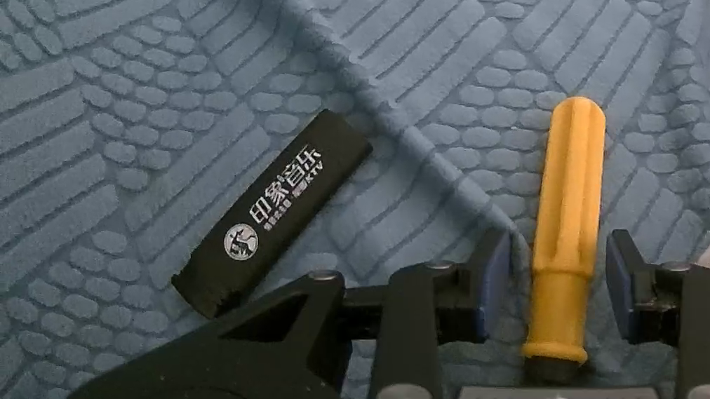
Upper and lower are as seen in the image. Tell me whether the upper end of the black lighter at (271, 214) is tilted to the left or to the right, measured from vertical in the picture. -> To the right.
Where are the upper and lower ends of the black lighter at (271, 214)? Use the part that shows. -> (353, 121) and (195, 311)
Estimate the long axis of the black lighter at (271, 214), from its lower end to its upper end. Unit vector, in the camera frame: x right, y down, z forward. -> (0.63, -0.74, 0.24)
